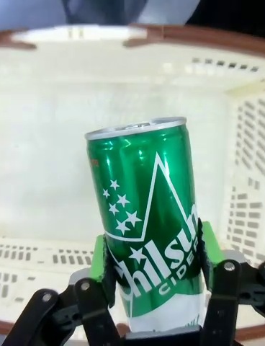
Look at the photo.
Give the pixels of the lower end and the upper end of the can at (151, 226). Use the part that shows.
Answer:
(166, 330) and (135, 122)
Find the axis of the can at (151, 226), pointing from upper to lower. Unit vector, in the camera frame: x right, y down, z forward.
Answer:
(0.16, 0.97, 0.21)
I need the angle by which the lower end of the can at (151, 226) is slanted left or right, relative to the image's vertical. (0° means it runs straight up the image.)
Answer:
8 degrees right
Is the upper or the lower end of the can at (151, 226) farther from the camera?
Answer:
lower
